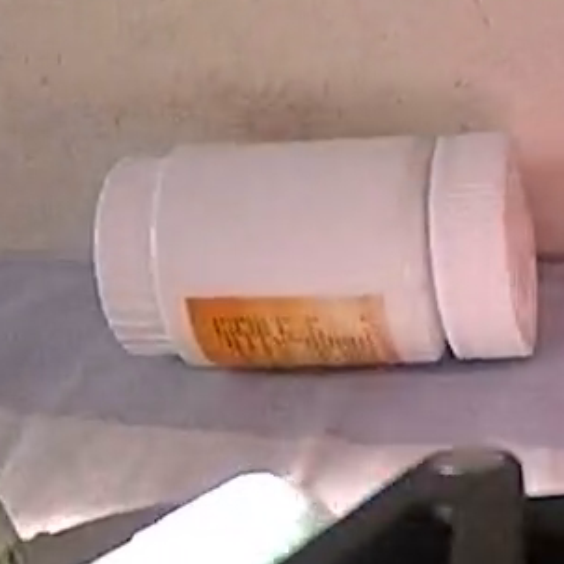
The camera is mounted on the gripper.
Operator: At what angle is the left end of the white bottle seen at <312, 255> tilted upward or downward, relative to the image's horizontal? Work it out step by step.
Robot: Ends: left <94, 254>; right <533, 252>
Result: 0 deg
